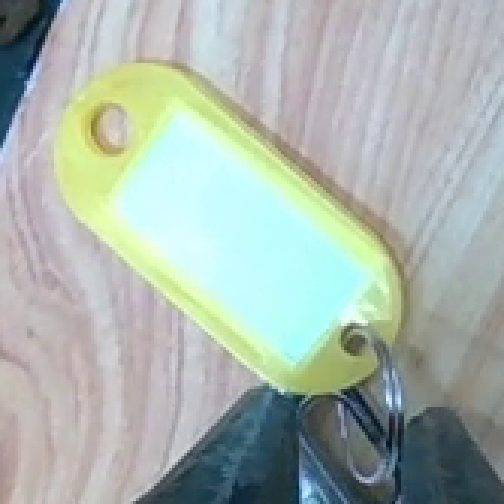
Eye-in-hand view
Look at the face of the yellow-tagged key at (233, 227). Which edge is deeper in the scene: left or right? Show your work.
Normal (right, down, forward): x=-0.35, y=0.15, z=-0.93
Result: the left edge
